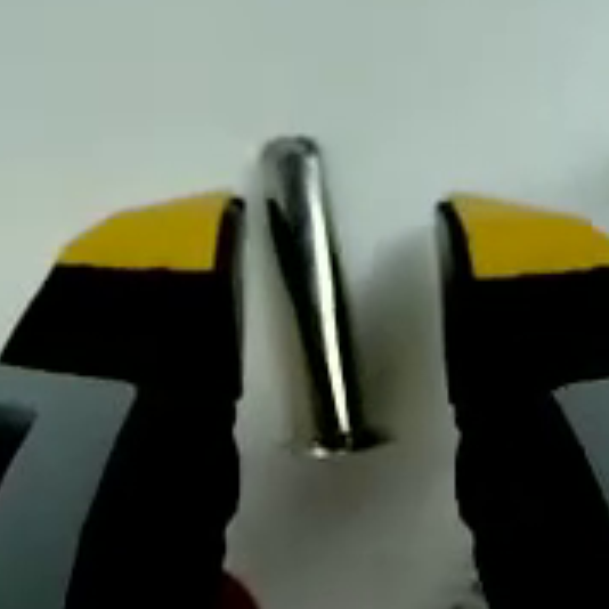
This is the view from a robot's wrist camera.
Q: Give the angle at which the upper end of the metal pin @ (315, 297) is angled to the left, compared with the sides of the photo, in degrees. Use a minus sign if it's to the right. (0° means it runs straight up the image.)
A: 10
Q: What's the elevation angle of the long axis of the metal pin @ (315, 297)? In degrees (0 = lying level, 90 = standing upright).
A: 0 degrees
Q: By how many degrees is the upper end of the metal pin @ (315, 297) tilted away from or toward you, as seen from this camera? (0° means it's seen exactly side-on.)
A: away by 7 degrees
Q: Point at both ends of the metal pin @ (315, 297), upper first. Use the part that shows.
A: (289, 138) and (344, 454)
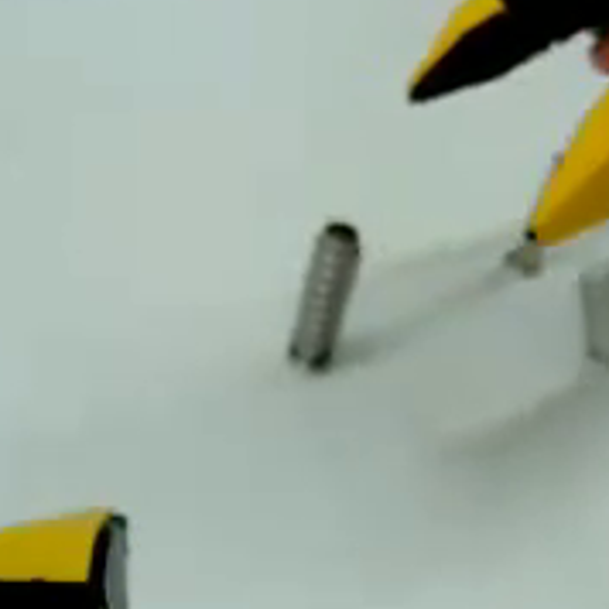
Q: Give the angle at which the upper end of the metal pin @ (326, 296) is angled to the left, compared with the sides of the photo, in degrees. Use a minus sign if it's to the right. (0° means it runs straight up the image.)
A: -15
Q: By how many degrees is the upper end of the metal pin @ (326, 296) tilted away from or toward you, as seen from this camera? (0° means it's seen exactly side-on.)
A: toward by 43 degrees
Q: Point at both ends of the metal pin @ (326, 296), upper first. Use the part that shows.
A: (345, 223) and (306, 368)
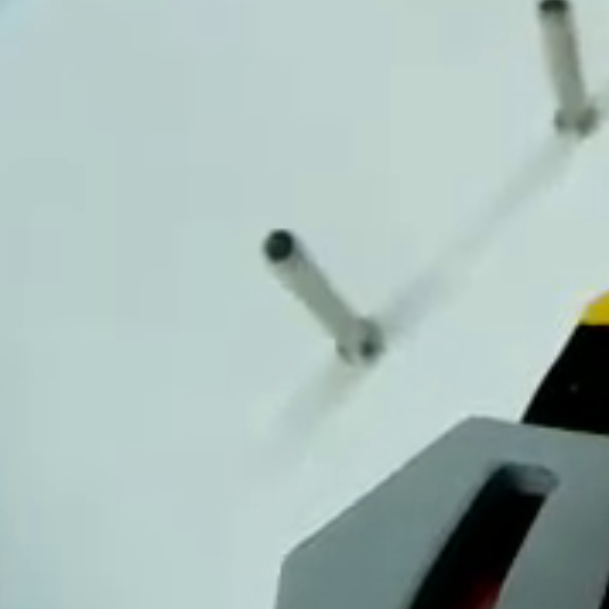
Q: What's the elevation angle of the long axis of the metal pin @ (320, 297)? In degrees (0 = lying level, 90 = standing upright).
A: 89 degrees
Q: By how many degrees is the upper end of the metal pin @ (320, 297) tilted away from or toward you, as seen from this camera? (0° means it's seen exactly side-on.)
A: toward by 53 degrees
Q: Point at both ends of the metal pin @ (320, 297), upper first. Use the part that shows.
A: (269, 233) and (374, 357)
